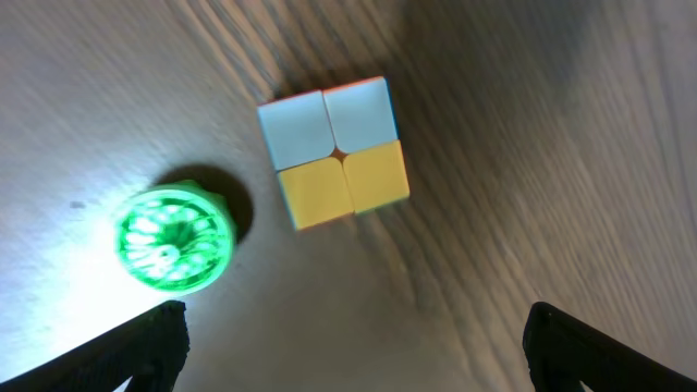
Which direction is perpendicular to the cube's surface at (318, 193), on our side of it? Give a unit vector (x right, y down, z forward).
[0.24, 0.25, -0.94]
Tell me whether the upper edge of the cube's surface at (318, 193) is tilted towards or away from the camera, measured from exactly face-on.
Towards.
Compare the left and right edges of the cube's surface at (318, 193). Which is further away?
Right.
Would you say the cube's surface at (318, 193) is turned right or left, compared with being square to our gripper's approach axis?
Right.
